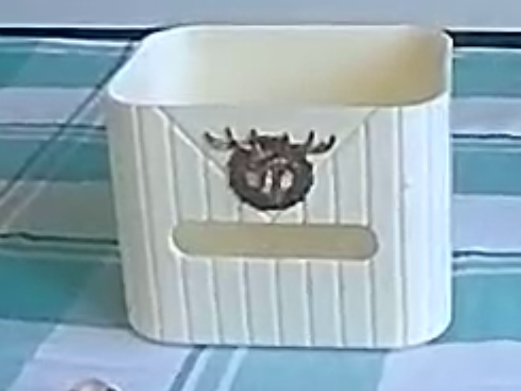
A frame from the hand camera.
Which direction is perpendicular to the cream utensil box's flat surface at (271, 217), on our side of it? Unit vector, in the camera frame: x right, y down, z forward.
(-0.16, 0.42, -0.89)
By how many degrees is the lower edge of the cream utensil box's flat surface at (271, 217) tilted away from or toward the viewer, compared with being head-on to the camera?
26° away
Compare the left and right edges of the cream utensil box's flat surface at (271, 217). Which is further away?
left
